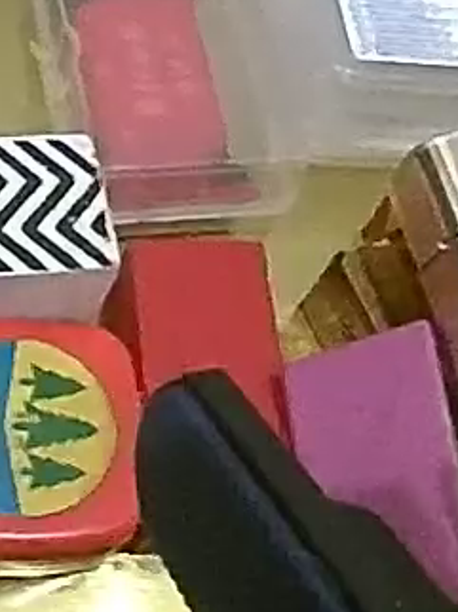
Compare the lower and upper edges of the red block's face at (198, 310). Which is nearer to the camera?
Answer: Lower
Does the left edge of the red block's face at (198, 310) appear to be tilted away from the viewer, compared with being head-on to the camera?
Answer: No
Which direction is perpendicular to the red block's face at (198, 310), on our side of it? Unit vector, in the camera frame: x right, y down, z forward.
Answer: (0.31, -0.42, -0.86)
